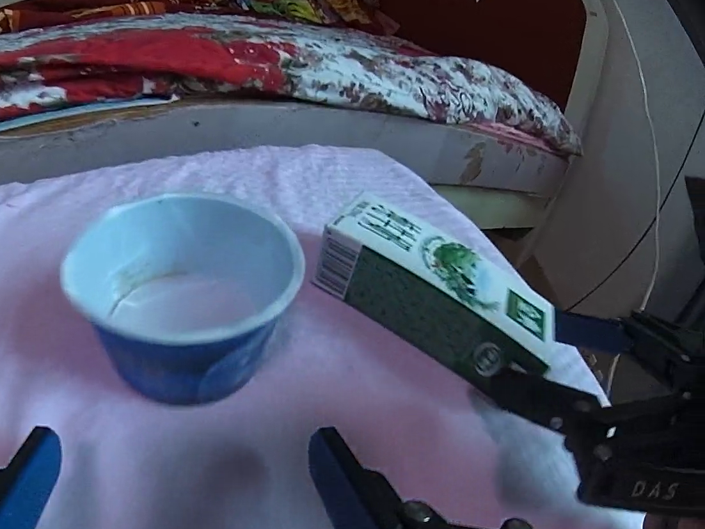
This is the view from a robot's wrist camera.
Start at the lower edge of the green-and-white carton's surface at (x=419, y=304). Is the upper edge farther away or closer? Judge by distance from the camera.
closer
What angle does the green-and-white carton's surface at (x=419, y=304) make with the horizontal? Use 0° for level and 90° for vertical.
89°
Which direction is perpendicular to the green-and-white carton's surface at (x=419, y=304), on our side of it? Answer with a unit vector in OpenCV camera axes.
x=-0.39, y=0.44, z=-0.81
